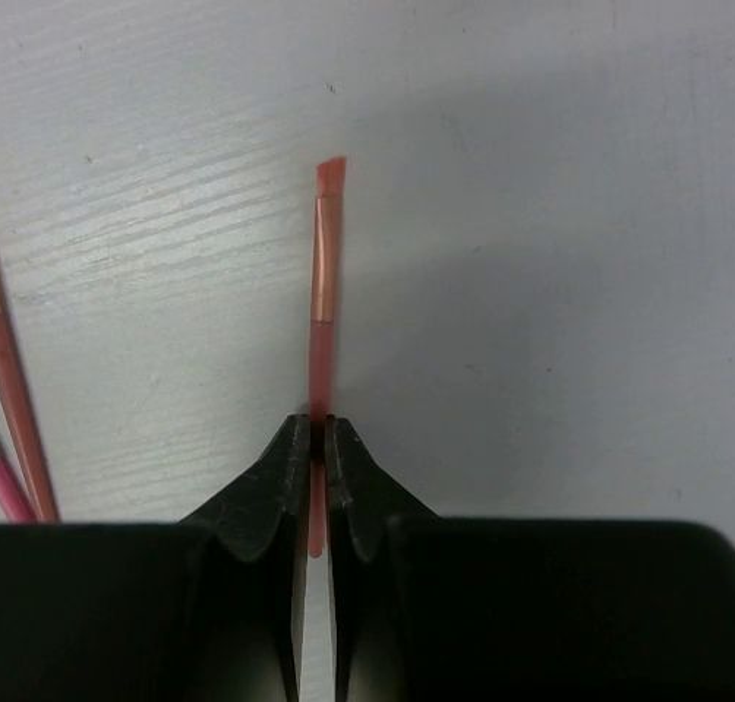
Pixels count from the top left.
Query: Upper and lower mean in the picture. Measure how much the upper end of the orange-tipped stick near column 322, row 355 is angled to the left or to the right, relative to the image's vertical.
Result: Right by 2 degrees
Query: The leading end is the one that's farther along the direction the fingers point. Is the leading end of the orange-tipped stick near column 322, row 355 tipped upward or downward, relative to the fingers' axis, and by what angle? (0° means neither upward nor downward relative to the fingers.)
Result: Up by 54 degrees
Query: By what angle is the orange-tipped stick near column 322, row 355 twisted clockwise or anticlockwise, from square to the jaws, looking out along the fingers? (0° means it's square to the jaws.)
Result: Clockwise by 3 degrees
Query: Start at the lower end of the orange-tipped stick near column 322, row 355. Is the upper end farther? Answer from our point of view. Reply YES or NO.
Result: NO
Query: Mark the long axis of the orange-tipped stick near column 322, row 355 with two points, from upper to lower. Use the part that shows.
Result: column 329, row 156 and column 313, row 556
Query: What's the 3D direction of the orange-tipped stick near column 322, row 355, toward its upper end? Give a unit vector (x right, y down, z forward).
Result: [0.06, -0.97, -0.22]
